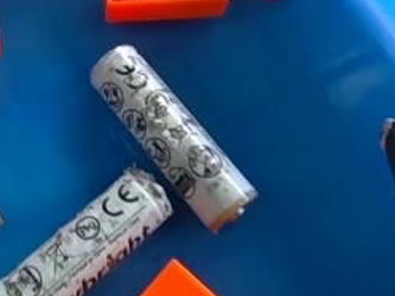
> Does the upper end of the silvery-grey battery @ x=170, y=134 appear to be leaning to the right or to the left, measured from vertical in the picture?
left
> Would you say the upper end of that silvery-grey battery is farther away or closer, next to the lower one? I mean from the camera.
farther away
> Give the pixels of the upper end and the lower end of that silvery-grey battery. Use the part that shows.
x=108, y=53 and x=234, y=219
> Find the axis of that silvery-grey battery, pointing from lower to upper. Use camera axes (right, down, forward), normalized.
(-0.60, -0.79, 0.12)
